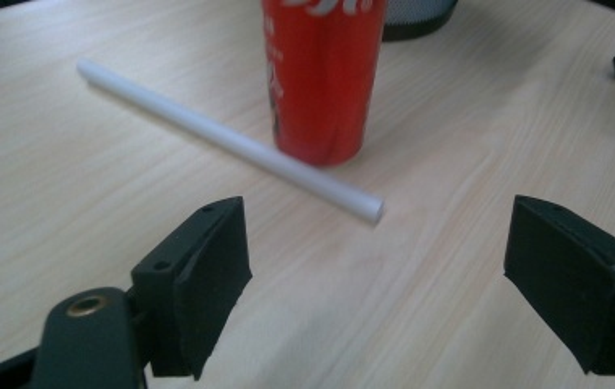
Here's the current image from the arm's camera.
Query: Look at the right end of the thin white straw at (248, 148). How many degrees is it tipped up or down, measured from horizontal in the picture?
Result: down by 26 deg
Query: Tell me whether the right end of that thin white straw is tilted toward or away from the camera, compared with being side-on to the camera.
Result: toward
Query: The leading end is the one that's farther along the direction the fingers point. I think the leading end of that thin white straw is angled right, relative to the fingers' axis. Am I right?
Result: no
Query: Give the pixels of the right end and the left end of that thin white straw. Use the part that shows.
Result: (381, 214) and (77, 65)
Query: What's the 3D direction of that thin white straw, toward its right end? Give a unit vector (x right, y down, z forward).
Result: (0.85, 0.43, -0.32)
